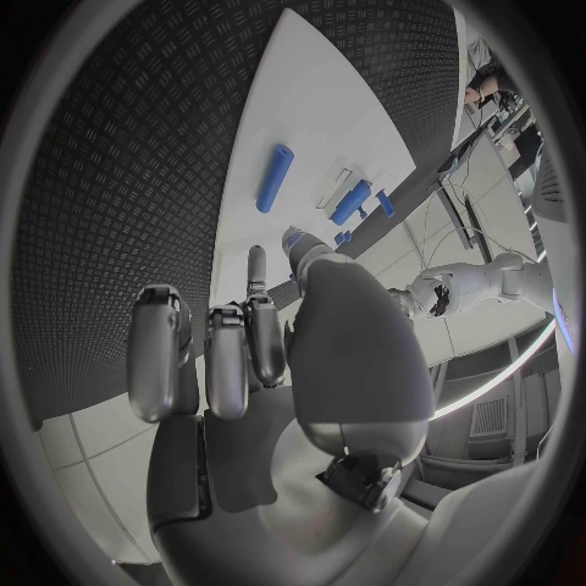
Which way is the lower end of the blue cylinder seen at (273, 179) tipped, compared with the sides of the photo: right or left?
left
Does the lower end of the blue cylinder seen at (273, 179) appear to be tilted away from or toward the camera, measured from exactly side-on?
away
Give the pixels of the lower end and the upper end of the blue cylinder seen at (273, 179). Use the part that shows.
(260, 211) and (286, 147)
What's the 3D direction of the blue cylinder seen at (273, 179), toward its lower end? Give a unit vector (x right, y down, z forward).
[-0.46, 0.38, 0.80]
